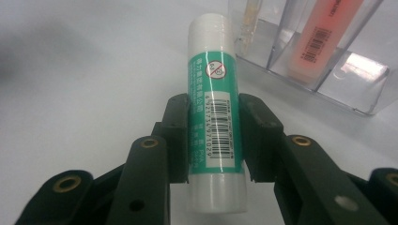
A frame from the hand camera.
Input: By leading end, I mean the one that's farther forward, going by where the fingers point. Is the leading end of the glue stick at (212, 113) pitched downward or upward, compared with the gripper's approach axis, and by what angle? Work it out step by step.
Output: Ends: upper (209, 14); lower (216, 213)
Axis, lower to upper (right, down, forward): x=-0.01, y=-0.95, z=0.31
Fingers: x=-0.01, y=-0.31, z=0.95
Result: 54° upward.
